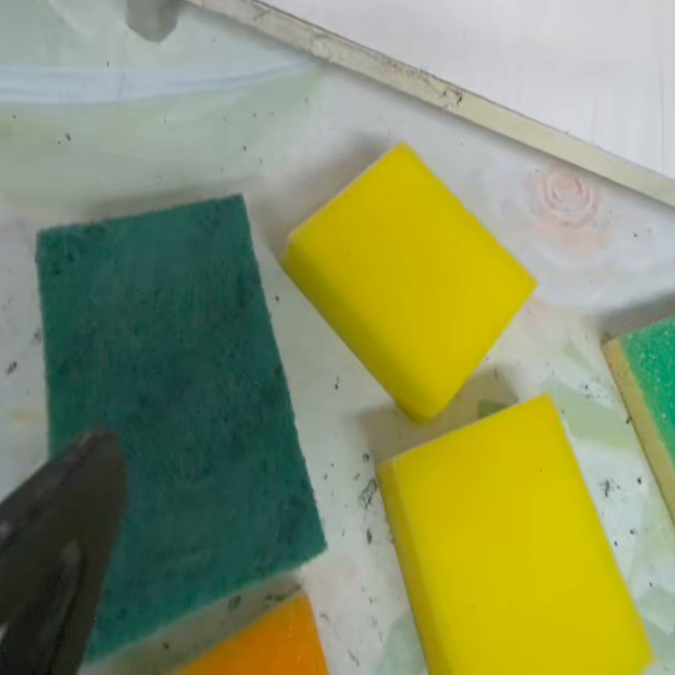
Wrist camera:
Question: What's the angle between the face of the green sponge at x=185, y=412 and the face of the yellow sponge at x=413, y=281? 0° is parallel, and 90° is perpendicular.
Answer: 2 degrees

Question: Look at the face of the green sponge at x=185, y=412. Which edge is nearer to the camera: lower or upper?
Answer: lower

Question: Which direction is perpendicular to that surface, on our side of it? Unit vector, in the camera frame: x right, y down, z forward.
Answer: (0.21, -0.26, -0.94)

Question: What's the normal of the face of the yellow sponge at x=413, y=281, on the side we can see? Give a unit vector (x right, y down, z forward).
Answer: (0.19, -0.25, -0.95)

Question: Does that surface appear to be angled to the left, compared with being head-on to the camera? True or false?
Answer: false

